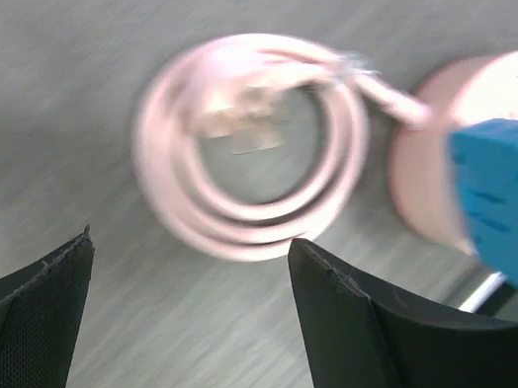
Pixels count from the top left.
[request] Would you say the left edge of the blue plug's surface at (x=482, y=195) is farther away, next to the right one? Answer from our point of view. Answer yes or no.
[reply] yes
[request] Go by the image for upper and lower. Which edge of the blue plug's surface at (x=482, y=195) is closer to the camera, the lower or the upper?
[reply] upper
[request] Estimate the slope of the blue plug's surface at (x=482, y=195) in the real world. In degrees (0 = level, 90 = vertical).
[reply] 80°
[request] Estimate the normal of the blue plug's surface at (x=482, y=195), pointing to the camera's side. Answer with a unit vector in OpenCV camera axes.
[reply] (-0.92, 0.39, -0.09)
